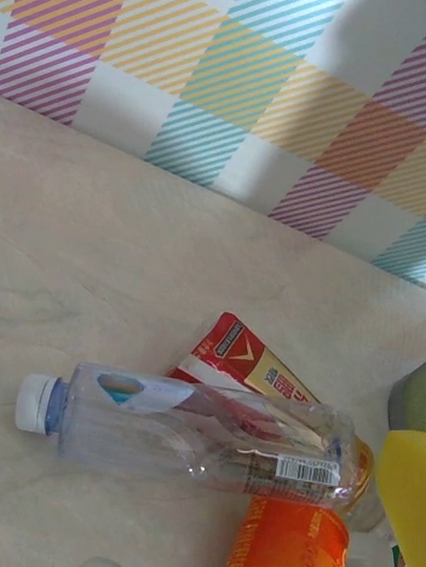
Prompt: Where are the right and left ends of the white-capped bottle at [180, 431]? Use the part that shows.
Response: [358, 470] and [18, 396]

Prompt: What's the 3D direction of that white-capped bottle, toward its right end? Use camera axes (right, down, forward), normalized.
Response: x=0.99, y=0.17, z=0.00

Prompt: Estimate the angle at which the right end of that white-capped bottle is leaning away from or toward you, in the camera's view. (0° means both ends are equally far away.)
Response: Toward me by 1 deg.

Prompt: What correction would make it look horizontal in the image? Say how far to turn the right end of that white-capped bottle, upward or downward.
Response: Turn it upward by 12 deg.

